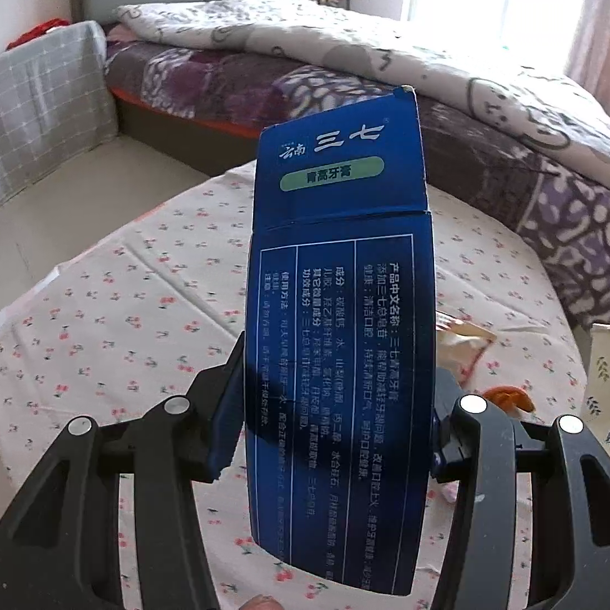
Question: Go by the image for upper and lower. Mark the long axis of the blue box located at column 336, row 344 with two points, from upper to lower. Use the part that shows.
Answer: column 340, row 85 and column 326, row 597

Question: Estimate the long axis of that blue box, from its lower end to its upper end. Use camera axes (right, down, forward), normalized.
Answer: x=0.04, y=-1.00, z=0.09

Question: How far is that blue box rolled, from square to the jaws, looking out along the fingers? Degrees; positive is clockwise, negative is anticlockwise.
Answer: 2

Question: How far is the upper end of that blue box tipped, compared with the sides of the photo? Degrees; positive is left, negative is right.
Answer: -2

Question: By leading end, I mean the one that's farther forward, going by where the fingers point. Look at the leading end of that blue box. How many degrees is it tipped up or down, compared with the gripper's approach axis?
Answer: 61 degrees up.

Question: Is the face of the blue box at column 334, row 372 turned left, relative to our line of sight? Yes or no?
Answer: Yes.

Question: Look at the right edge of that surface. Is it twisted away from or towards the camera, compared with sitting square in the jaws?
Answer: Towards.

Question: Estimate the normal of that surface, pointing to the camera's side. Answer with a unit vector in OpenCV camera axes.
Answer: x=-0.44, y=-0.10, z=-0.89

